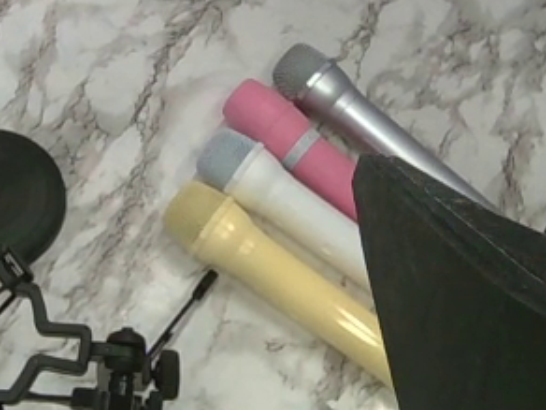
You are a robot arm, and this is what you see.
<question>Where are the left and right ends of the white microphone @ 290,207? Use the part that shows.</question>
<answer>207,143 and 378,275</answer>
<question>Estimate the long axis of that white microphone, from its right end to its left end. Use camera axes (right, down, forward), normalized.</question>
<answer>(-0.79, -0.60, -0.13)</answer>
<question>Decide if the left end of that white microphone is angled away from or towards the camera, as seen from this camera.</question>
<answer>towards</answer>
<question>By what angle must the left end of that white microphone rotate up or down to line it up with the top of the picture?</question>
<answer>turn it 38 degrees down</answer>
